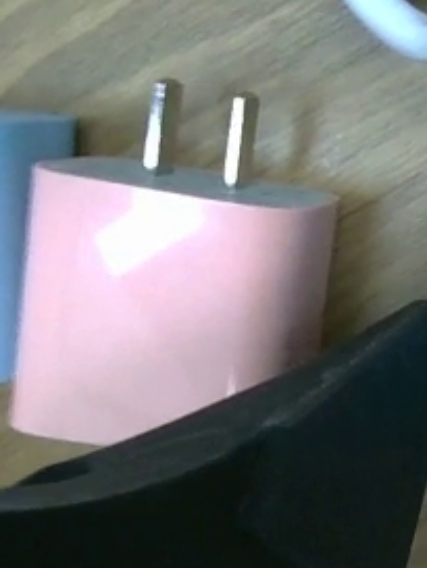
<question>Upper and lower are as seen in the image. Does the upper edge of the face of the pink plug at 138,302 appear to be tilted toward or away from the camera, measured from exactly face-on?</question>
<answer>Toward</answer>
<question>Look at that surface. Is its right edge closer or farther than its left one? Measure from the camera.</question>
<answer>Closer</answer>
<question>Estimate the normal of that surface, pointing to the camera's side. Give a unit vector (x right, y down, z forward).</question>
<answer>[-0.40, 0.20, -0.90]</answer>
